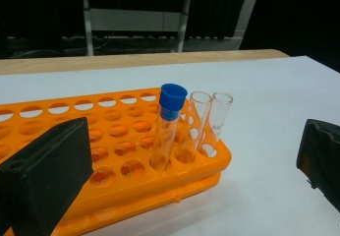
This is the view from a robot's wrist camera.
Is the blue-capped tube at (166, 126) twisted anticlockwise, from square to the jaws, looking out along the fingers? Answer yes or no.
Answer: no
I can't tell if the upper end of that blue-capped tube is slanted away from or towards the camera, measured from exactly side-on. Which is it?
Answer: towards the camera
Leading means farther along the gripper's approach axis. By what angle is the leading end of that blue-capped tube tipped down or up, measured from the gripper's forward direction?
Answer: 68° down
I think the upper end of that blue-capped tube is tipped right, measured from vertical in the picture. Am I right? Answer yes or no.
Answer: yes
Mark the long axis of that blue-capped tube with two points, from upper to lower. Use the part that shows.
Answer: (173, 84) and (158, 170)
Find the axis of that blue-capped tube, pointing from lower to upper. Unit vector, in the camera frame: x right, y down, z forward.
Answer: x=0.14, y=-0.75, z=-0.64
